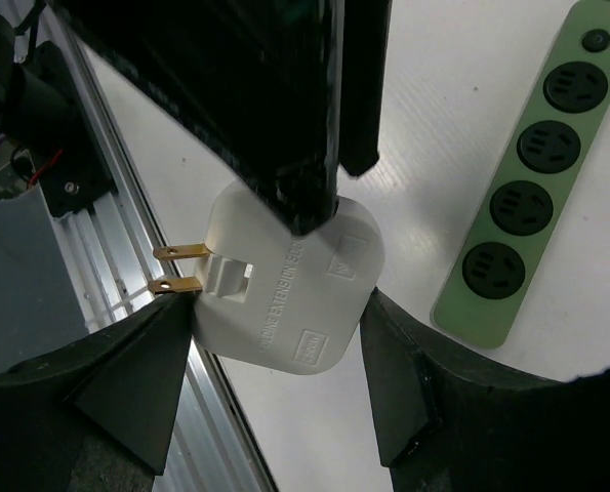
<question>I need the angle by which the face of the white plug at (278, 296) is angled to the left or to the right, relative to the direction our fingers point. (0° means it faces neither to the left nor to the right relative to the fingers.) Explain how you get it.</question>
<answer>Normal (right, down, forward): (0.03, 0.38, -0.92)
Fingers: (-0.02, -0.77, 0.64)
Result: 0 deg</answer>
